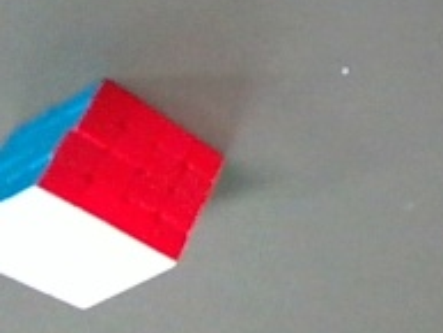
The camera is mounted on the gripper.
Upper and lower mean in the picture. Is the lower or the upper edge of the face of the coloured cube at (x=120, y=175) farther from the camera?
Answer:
upper
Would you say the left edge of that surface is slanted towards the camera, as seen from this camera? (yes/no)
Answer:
yes
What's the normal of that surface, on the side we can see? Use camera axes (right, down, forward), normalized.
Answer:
x=0.56, y=-0.37, z=-0.75
